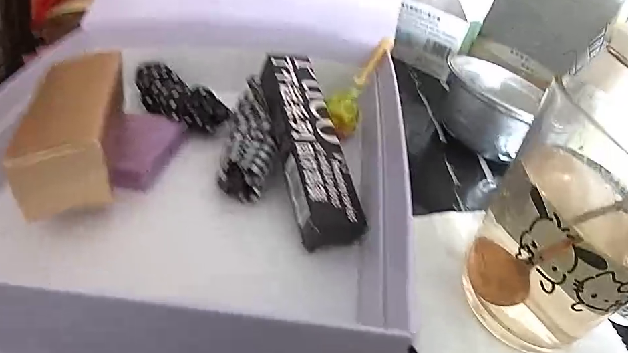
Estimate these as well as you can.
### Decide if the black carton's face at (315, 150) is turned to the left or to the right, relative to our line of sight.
to the right

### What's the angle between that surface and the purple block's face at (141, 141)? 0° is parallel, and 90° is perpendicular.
13 degrees

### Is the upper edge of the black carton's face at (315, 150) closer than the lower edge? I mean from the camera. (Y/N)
N

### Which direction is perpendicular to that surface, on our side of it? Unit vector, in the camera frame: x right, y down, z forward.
x=0.32, y=-0.59, z=-0.74

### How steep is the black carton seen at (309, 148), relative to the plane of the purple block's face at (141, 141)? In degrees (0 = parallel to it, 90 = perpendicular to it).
12 degrees

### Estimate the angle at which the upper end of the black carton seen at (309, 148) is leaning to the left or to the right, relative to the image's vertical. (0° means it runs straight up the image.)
16 degrees to the left

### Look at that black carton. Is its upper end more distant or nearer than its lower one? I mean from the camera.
more distant

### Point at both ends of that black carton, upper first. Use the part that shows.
(282, 51) and (337, 246)

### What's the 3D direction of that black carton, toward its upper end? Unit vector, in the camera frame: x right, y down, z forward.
x=-0.22, y=-0.81, z=0.55

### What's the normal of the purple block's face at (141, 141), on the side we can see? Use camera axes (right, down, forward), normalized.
x=0.20, y=-0.74, z=-0.64

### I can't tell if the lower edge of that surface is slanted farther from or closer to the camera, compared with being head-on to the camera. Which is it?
closer to the camera

